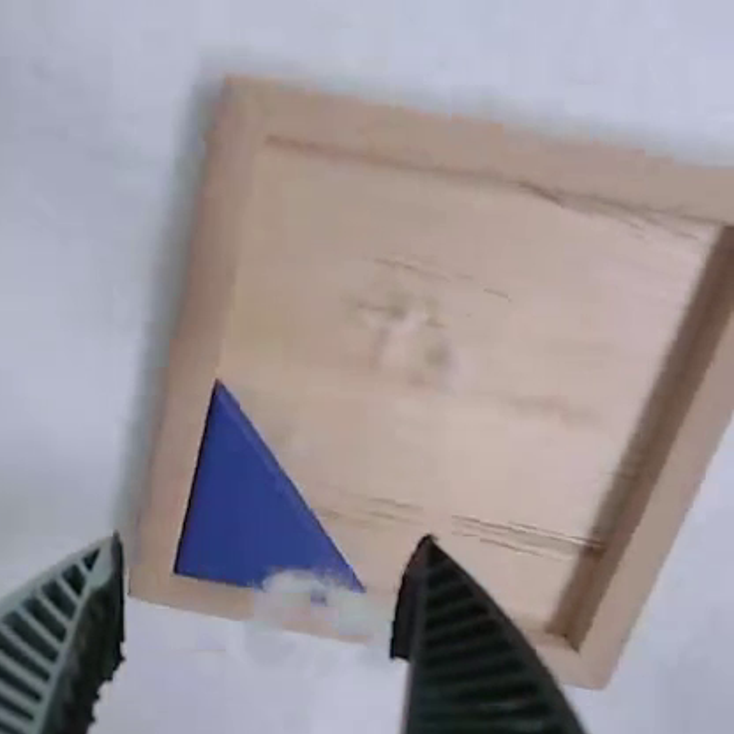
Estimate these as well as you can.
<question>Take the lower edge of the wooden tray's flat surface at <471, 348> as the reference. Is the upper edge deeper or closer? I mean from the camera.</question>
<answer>Closer.</answer>
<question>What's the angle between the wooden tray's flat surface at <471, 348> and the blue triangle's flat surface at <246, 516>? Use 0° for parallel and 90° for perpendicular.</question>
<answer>1°.</answer>
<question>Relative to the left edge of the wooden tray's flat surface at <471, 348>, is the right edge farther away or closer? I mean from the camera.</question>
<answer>Farther away.</answer>
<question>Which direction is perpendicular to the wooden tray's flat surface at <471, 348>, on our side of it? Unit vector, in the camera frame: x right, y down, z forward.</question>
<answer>x=0.19, y=0.28, z=-0.94</answer>
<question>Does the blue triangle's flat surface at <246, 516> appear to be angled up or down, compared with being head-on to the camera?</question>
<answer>Down.</answer>
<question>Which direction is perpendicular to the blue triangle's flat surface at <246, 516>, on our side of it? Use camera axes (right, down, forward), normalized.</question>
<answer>x=0.19, y=0.27, z=-0.95</answer>
